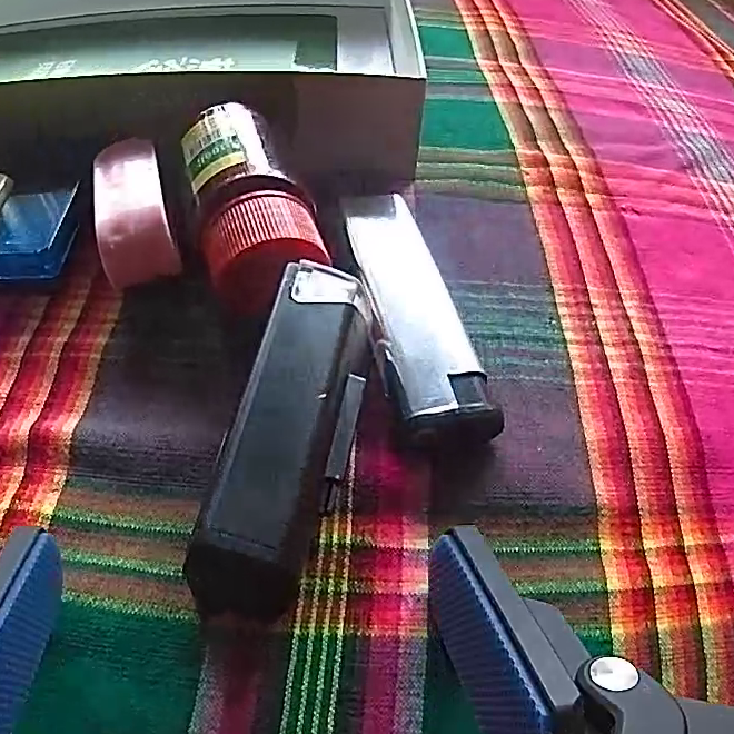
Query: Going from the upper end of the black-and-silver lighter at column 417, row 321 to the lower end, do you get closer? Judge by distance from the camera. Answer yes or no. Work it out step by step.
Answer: Ends: lower column 457, row 451; upper column 373, row 192
Axis, upper to lower (right, down, forward): [0.18, 0.75, -0.63]
Result: yes
